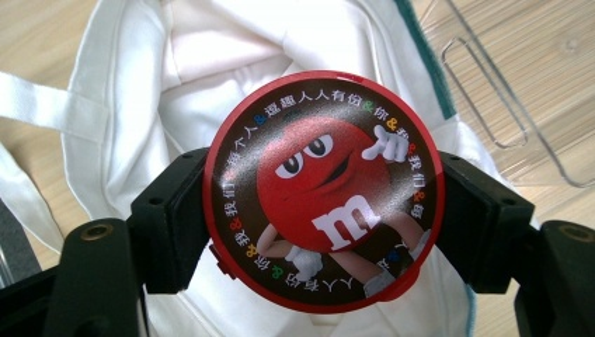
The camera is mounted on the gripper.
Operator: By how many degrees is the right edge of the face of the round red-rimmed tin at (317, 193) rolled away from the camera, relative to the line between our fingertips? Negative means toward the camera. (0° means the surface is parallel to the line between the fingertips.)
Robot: 0
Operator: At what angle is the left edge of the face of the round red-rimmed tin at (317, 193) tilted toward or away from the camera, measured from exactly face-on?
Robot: toward by 4 deg
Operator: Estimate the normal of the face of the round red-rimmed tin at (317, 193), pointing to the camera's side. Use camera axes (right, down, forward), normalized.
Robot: x=0.00, y=-0.03, z=-1.00
